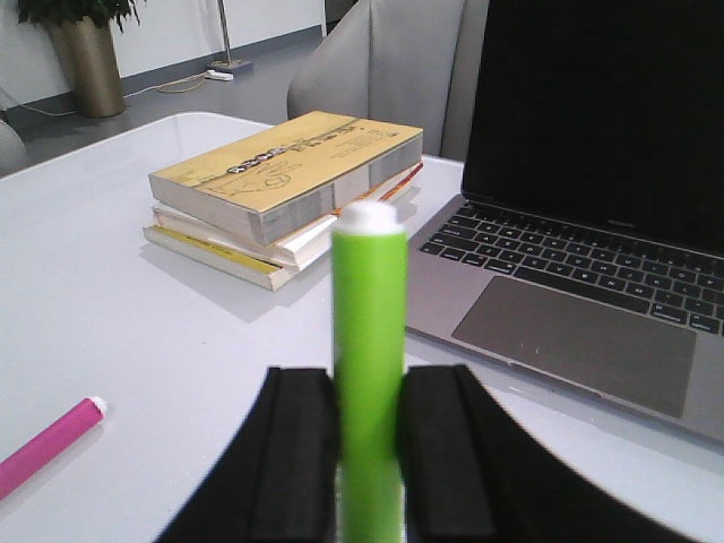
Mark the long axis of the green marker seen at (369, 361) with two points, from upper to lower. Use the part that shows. (366, 201) and (372, 542)
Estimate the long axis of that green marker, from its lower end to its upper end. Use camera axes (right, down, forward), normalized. x=-0.02, y=-0.96, z=-0.27
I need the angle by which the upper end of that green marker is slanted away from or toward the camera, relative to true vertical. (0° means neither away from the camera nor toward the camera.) Away by 18°.
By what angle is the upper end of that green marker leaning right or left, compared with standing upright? Right by 2°.
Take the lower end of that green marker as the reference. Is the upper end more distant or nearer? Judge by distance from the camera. Nearer.
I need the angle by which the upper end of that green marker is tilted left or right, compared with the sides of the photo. Left by 1°.
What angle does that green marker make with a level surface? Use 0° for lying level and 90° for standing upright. 71°.
